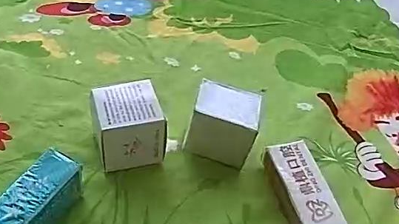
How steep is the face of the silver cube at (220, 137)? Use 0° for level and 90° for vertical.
90 degrees

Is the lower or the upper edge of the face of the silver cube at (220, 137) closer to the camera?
the upper edge

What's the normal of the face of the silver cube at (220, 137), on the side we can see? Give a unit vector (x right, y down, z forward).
x=-0.21, y=0.66, z=-0.72

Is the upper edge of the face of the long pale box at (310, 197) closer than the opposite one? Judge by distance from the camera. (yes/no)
no

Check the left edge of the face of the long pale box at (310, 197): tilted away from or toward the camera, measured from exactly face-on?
toward the camera

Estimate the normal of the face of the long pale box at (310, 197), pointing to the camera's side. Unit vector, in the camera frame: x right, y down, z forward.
x=0.10, y=-0.71, z=-0.70

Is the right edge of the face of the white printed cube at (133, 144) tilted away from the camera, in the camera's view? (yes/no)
yes

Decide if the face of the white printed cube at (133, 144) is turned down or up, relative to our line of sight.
down

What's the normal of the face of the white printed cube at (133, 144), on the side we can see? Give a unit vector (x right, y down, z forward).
x=0.31, y=0.65, z=-0.69

